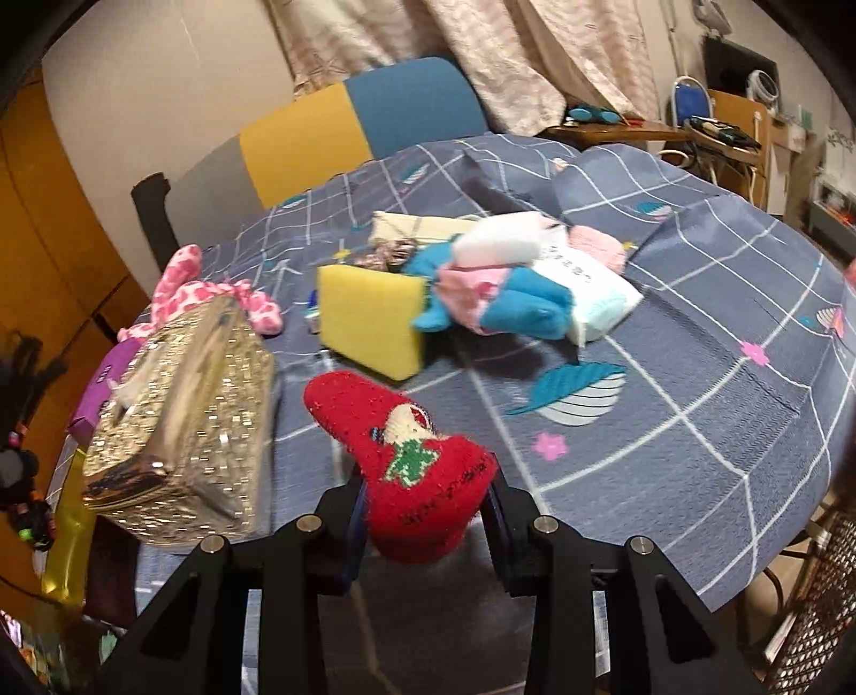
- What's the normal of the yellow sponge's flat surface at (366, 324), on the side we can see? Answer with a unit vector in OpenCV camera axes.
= (-0.59, 0.19, -0.78)
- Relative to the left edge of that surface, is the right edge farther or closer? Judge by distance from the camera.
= Closer.
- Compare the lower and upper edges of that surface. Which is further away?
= Lower.
